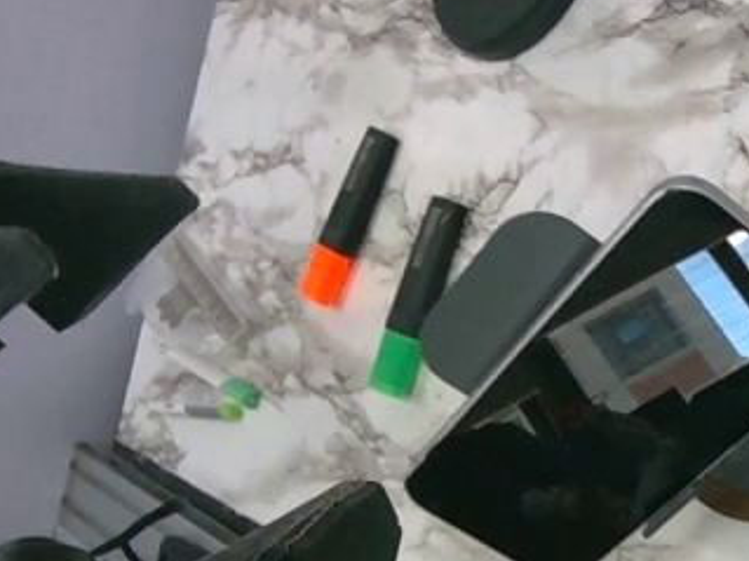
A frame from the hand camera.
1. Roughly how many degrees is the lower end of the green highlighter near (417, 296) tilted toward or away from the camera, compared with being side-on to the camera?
4 degrees away from the camera
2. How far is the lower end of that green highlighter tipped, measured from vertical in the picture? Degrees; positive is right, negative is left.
-19
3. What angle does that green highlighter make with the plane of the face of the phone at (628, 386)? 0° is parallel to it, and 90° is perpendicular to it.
30 degrees
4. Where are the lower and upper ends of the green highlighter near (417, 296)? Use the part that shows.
(384, 393) and (450, 200)
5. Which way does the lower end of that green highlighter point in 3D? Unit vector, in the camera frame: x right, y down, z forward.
x=-0.32, y=0.95, z=0.06
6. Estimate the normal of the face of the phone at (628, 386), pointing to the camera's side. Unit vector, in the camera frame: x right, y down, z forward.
x=-0.26, y=0.50, z=-0.83
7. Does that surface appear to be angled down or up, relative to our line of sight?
Down
